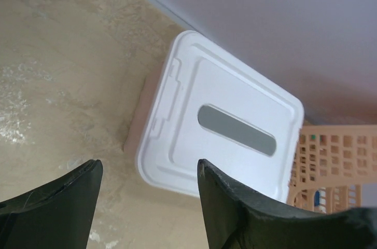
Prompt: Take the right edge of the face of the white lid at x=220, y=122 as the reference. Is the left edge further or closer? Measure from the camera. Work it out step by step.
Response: Normal (right, down, forward): x=0.56, y=-0.02, z=-0.83
Result: closer

